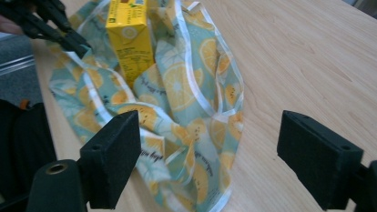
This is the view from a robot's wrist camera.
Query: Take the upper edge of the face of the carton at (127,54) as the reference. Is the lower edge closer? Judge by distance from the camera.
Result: No
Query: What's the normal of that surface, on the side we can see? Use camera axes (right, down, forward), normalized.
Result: [0.17, 0.81, -0.56]
